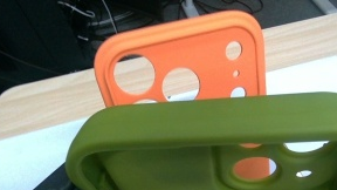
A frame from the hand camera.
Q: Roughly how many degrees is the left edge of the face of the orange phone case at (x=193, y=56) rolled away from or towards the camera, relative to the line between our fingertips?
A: Towards by 10 degrees
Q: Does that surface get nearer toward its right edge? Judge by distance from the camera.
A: No
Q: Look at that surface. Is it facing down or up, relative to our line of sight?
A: Down
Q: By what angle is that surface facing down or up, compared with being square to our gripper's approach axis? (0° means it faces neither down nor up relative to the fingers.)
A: Down by 8 degrees
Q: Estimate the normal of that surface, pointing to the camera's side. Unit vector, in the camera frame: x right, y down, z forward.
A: (0.08, 0.27, -0.96)
